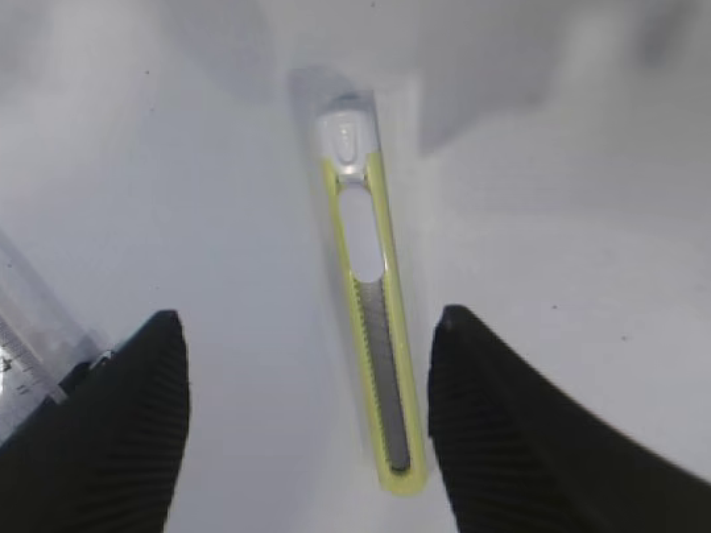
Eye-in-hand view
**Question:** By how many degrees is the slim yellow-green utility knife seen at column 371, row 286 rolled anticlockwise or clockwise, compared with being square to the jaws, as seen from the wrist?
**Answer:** anticlockwise by 11°

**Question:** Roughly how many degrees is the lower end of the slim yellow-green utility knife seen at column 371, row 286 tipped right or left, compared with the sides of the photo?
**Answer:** right by 10°

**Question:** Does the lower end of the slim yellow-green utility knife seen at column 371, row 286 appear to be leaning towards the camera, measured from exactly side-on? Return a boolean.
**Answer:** false

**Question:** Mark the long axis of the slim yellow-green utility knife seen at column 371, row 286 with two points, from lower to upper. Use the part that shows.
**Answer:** column 407, row 494 and column 340, row 98

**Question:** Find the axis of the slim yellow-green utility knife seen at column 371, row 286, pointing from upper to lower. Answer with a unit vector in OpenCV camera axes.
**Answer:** (0.15, 0.85, 0.51)

